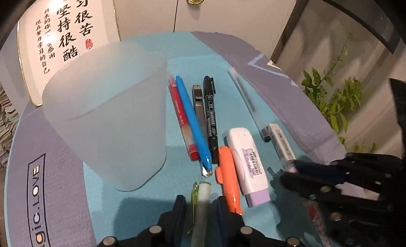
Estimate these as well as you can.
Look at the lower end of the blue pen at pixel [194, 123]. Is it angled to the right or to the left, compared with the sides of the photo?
right

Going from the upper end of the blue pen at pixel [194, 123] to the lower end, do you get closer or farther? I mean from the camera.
closer

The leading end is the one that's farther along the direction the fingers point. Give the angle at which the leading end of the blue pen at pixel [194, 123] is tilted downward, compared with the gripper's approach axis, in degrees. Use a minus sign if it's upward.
-50

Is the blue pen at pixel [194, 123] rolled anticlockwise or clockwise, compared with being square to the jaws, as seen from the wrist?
anticlockwise

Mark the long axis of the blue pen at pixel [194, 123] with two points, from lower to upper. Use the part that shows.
[210, 171] and [177, 75]

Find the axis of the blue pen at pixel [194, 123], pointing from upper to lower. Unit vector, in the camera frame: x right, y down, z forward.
[0.29, 0.75, -0.59]

